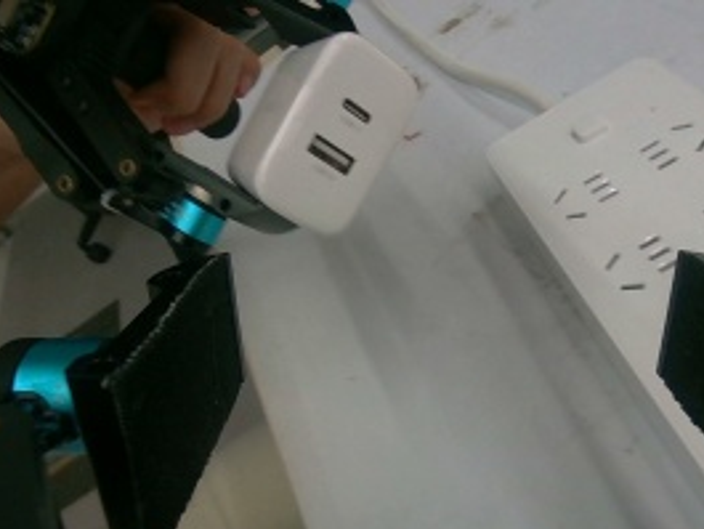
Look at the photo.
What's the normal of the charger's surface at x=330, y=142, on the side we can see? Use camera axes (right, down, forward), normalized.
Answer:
(0.22, 0.18, -0.96)
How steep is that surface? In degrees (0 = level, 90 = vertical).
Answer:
67 degrees.
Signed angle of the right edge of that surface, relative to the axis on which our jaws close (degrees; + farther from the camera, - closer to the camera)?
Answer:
18
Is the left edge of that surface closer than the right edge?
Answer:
Yes.
